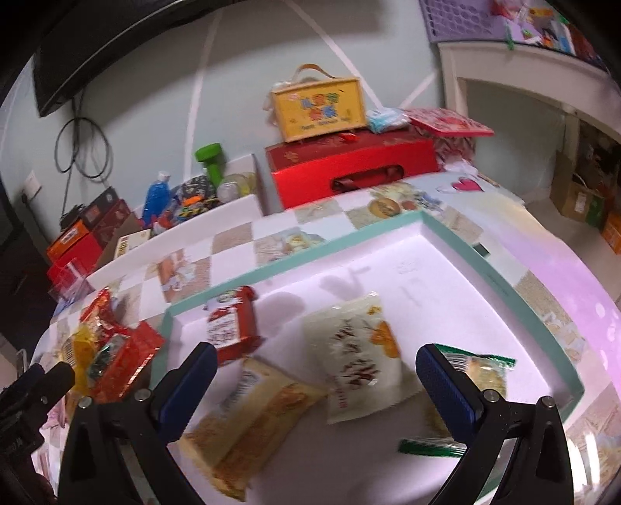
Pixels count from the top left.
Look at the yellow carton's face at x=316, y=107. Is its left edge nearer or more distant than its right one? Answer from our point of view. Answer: Nearer
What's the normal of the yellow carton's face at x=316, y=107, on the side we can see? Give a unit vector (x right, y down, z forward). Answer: [0.21, 0.58, -0.78]
